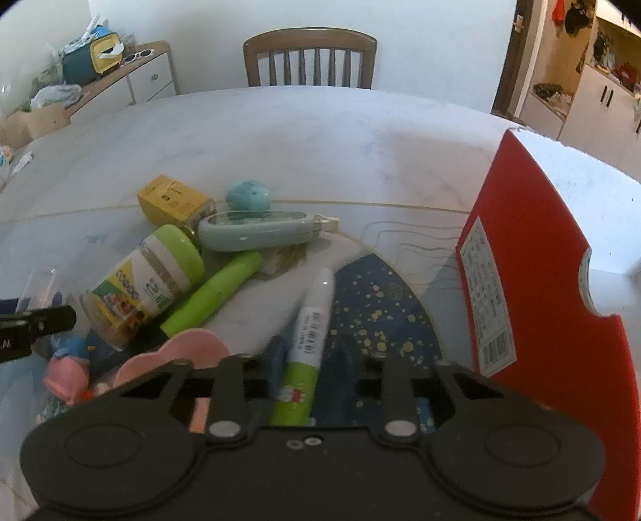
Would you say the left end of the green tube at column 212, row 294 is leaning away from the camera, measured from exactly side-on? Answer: no
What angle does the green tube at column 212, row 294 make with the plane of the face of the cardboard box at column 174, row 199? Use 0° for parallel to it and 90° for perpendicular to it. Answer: 3 deg
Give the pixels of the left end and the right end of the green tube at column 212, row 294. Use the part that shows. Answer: column 168, row 337 and column 258, row 252
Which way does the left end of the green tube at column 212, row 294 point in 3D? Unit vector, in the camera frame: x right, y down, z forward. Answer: [-0.60, 0.62, -0.51]
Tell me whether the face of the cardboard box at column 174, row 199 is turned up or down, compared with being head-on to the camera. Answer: up
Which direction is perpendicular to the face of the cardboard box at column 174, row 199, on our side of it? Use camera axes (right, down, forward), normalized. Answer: [0.01, -0.58, -0.81]
